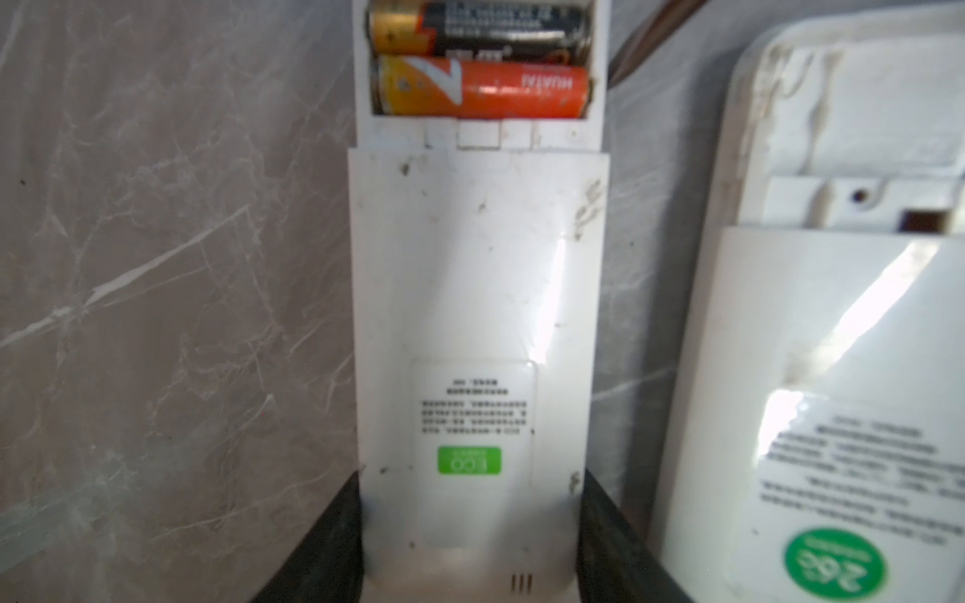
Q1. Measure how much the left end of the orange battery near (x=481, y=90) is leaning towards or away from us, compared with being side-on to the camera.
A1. 1° towards

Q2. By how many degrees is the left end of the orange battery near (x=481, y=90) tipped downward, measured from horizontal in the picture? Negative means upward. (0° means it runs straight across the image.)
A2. -2

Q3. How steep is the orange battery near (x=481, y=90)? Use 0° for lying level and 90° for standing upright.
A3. 21°

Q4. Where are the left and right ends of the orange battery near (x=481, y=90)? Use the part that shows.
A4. (x=371, y=86) and (x=590, y=95)

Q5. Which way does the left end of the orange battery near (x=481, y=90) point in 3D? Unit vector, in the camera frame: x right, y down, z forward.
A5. (-1.00, -0.03, -0.05)

